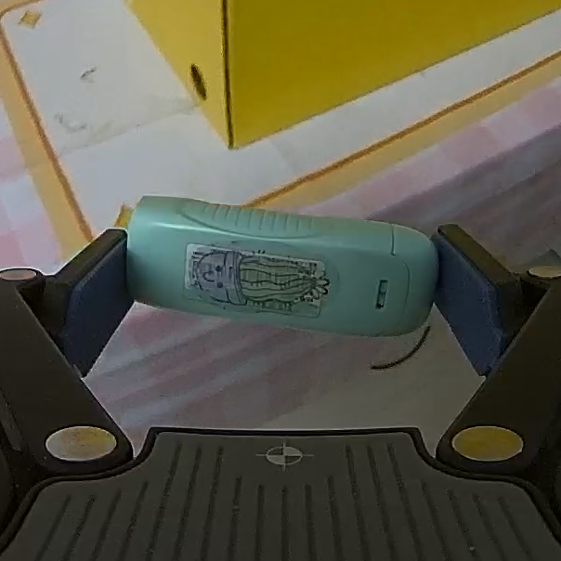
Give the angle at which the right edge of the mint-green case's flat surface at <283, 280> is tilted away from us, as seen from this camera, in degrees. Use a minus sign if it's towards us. -6
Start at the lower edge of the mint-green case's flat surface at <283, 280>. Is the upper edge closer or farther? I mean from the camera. Closer
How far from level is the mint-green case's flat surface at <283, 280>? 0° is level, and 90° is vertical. 55 degrees
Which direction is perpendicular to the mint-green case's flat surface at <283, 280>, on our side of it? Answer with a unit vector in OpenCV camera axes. [-0.10, 0.41, -0.91]
